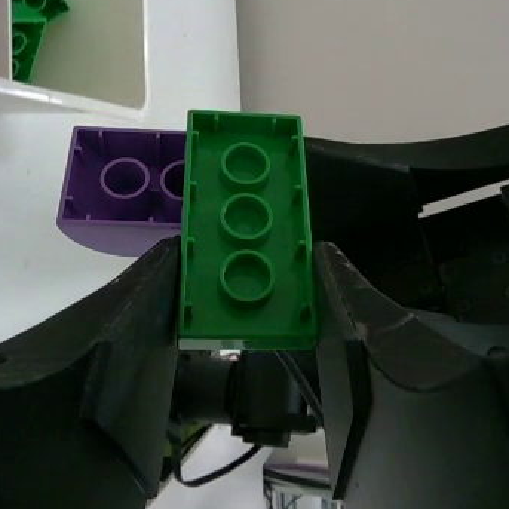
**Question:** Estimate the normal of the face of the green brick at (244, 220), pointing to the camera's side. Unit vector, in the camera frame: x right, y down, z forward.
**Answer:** (0.10, -0.46, -0.88)

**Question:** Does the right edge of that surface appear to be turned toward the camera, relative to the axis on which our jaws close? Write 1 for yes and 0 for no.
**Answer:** 0

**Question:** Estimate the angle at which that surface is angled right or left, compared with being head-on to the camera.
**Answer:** Right by 6 degrees

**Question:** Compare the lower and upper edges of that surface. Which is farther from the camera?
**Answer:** Upper

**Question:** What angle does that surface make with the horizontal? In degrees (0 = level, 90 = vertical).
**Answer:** 68 degrees

